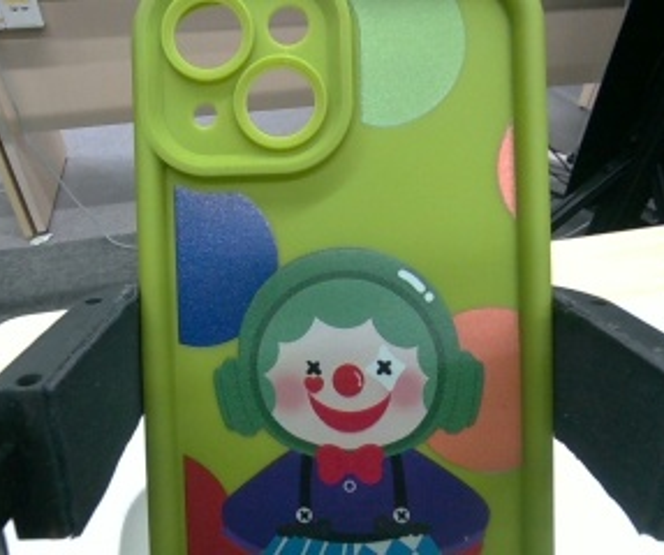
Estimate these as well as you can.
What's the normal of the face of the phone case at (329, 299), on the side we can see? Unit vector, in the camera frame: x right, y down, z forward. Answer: x=0.04, y=0.01, z=-1.00
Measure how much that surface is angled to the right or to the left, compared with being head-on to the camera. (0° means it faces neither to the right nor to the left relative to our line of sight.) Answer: 2° to the right
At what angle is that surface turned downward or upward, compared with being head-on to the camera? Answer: 3° downward
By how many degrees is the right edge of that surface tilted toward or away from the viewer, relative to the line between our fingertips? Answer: 2° toward the viewer
